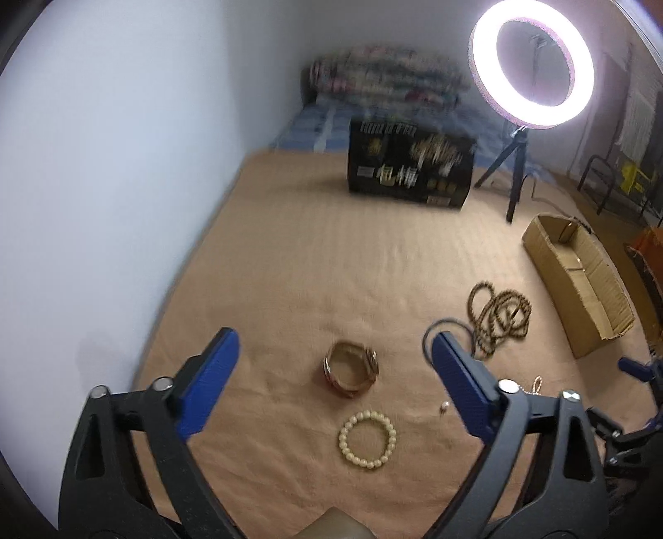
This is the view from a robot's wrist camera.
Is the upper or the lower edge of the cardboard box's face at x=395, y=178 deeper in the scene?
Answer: lower
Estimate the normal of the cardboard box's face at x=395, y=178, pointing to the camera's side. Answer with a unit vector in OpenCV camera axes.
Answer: [-0.18, 0.58, -0.79]
